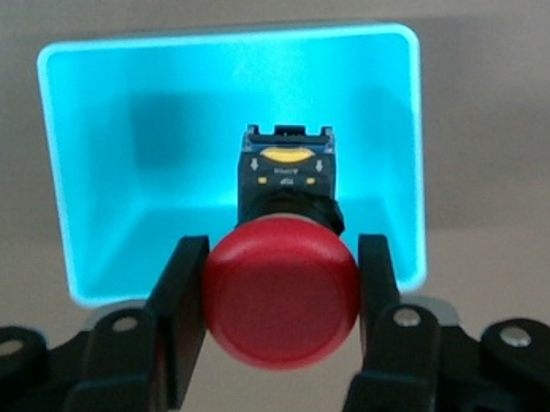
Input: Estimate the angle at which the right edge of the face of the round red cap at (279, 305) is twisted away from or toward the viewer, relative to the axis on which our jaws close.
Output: 1° away from the viewer.
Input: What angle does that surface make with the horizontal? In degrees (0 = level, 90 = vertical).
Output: 1°.
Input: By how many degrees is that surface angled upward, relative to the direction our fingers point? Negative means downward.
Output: -5
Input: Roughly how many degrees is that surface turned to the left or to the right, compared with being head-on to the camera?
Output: 3° to the left.
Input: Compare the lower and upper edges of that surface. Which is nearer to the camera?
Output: The upper edge.
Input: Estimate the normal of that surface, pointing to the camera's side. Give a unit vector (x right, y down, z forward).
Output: (-0.05, 0.43, -0.90)
